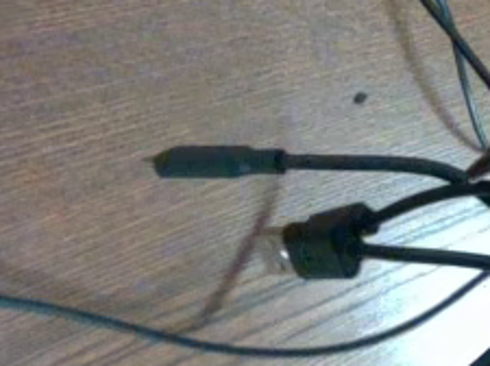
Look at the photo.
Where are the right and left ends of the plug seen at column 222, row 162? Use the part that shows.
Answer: column 286, row 161 and column 153, row 163
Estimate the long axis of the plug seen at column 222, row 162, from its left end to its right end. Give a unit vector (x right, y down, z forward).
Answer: [0.94, -0.07, 0.34]
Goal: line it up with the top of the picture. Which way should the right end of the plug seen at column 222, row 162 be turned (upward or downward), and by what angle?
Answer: turn it 1° down
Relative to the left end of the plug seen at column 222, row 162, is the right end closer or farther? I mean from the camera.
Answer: farther
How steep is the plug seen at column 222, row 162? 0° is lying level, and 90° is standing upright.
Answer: 0°
